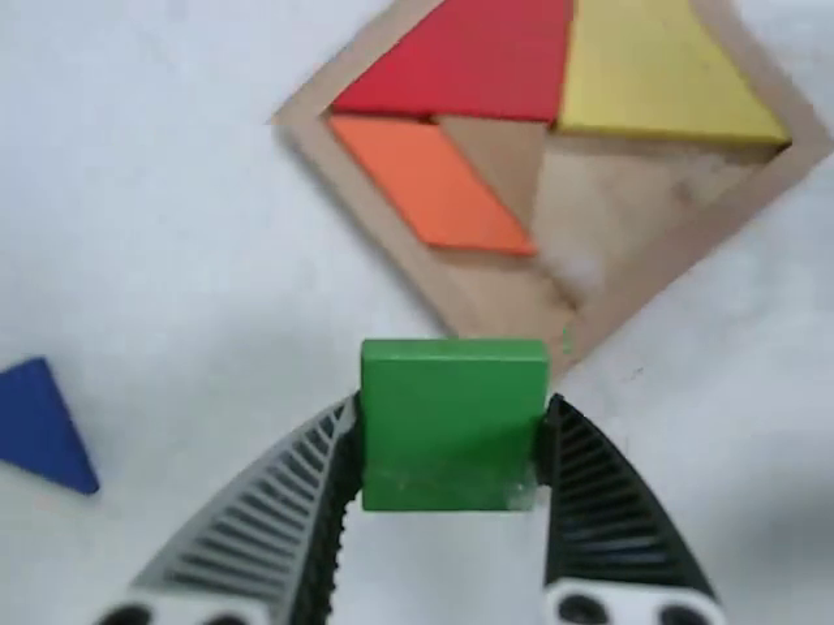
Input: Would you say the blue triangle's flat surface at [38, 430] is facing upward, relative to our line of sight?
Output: no
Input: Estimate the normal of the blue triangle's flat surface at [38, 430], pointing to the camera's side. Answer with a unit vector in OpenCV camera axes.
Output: (-0.03, 0.08, -1.00)
